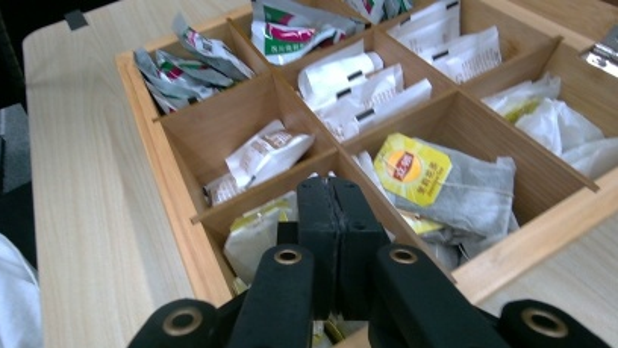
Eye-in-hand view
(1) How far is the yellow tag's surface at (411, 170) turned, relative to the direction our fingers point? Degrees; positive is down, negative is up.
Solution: -35
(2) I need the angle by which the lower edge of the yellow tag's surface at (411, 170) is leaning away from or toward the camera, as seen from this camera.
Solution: toward by 19 deg
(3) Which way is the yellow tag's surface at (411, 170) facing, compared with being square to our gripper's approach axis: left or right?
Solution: left
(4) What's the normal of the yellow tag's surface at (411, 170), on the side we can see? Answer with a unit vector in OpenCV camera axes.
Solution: (-0.09, -0.31, -0.95)
